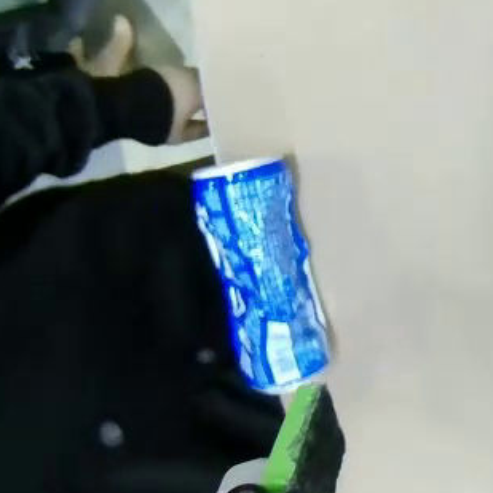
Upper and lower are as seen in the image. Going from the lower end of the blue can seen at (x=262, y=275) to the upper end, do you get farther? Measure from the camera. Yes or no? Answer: no
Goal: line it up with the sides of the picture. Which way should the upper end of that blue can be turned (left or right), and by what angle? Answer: turn it 14° right
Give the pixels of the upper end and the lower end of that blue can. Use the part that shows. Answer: (x=236, y=161) and (x=293, y=388)
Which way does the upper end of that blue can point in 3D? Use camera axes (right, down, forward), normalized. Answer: x=-0.23, y=-0.94, z=-0.25
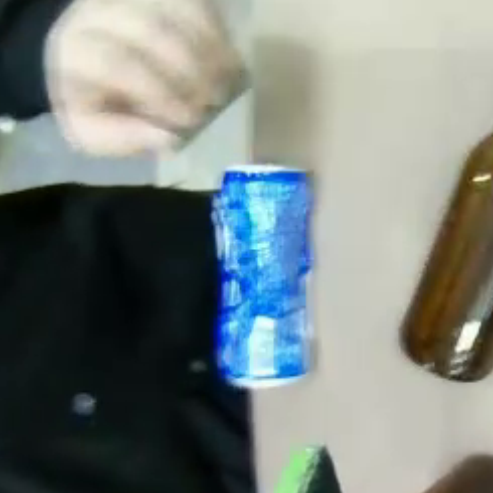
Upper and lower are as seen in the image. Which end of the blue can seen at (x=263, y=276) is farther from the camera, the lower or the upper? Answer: lower
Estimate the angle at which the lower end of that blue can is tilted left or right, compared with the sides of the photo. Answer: 2° right
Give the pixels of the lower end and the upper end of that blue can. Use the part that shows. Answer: (x=269, y=386) and (x=260, y=165)
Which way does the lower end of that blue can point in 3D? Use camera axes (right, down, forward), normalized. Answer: x=0.03, y=0.99, z=0.13
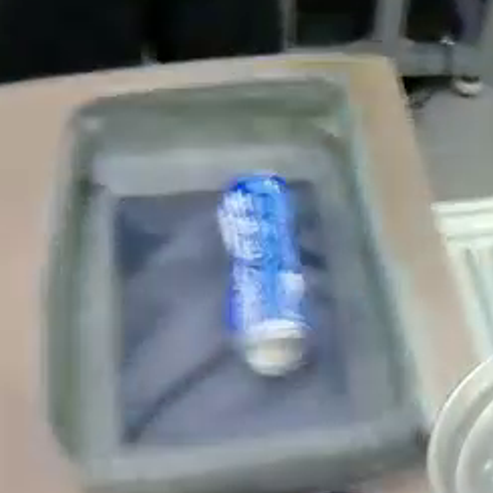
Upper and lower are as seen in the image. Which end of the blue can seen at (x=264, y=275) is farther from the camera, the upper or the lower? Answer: upper
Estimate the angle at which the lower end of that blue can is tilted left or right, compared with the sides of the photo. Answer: 9° right
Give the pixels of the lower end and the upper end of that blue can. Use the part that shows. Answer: (x=281, y=374) and (x=251, y=175)
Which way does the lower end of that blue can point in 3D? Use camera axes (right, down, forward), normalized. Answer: x=0.10, y=0.80, z=-0.59
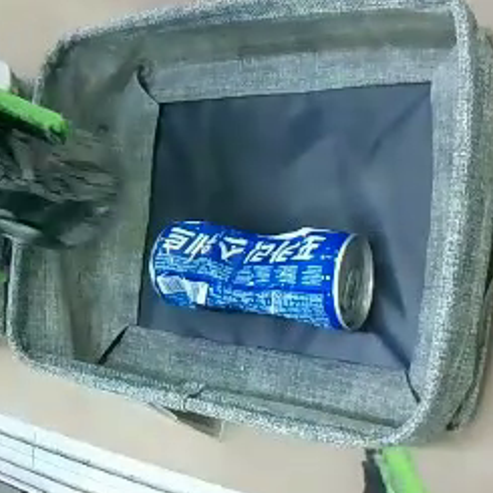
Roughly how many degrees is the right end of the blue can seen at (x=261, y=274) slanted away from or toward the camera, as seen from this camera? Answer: 32° toward
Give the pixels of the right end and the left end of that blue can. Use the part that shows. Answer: (x=372, y=287) and (x=149, y=260)
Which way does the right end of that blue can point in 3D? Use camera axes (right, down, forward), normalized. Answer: x=0.84, y=0.08, z=-0.54
